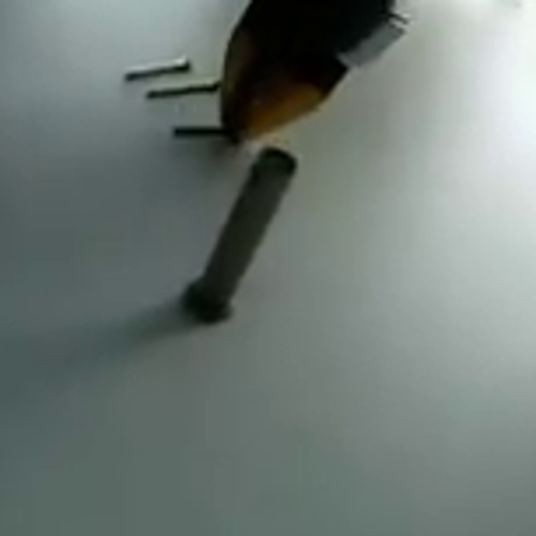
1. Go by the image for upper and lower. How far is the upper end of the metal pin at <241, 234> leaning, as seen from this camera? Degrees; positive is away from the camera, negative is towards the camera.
-35
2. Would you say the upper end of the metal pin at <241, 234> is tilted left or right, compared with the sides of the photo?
right
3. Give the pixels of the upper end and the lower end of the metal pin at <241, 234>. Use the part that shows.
<282, 150> and <200, 318>
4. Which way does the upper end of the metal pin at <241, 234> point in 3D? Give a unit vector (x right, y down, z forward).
x=0.38, y=-0.72, z=-0.58
